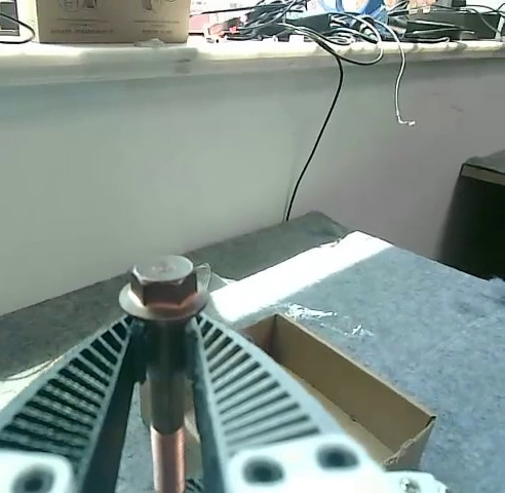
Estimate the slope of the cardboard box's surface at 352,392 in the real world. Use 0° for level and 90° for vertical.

89 degrees

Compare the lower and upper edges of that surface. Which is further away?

lower

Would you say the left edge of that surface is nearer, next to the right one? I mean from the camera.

no

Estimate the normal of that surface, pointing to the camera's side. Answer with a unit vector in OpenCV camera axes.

[-0.73, 0.21, -0.65]

